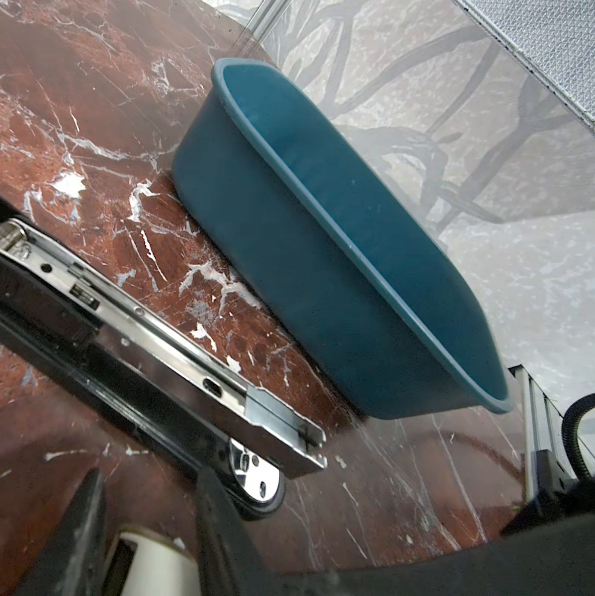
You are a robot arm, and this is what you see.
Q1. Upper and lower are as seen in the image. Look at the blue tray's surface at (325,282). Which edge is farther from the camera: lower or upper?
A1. lower

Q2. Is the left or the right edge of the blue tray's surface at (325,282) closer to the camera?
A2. right

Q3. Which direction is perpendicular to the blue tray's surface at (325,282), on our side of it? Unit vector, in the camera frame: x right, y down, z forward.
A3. x=-0.35, y=0.53, z=-0.77

